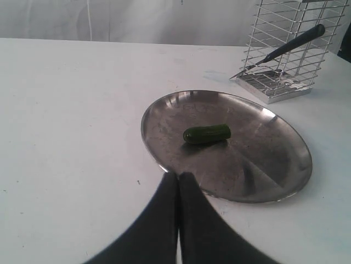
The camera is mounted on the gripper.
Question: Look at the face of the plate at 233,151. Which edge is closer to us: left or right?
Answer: Left

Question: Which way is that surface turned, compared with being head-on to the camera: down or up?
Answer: Up

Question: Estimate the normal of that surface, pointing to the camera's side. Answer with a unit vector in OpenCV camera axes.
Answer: x=0.14, y=-0.78, z=-0.61

